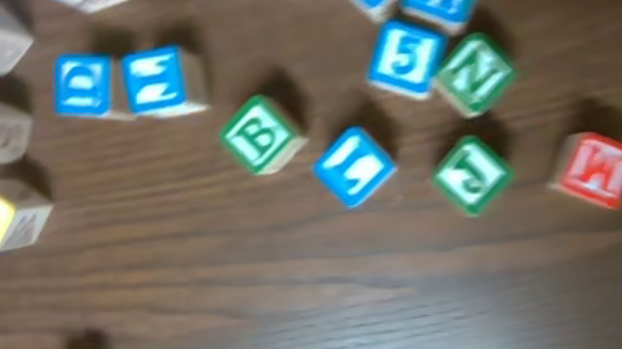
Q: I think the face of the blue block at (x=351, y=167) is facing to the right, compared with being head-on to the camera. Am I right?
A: no
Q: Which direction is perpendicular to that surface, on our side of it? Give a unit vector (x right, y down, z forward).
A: [-0.29, 0.07, -0.95]
